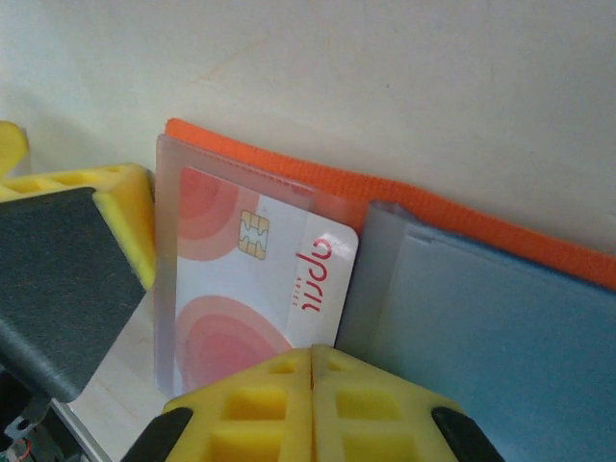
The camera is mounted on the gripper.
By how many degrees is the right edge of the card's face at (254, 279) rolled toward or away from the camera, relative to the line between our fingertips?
Toward the camera by 32°.
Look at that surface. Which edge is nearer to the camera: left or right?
The right edge.
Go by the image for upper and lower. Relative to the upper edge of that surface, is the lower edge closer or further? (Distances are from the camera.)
Further.
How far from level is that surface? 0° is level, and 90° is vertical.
1°.
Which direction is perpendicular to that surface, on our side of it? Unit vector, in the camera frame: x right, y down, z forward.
x=-0.54, y=0.24, z=-0.81
